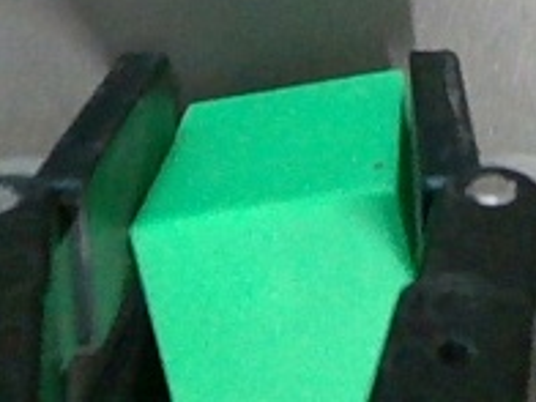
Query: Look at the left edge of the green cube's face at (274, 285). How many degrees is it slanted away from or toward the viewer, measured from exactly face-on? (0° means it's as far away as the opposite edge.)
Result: Away by 6°.
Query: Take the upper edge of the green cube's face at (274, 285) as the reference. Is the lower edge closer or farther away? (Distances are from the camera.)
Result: Farther away.
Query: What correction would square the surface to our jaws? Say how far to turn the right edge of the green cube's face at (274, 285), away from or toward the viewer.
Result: Turn it away from the viewer by 1°.
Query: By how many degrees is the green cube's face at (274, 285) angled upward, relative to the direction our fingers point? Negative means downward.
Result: -2
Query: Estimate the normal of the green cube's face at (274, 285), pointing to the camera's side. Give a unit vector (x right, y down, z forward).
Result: x=-0.09, y=0.50, z=-0.86
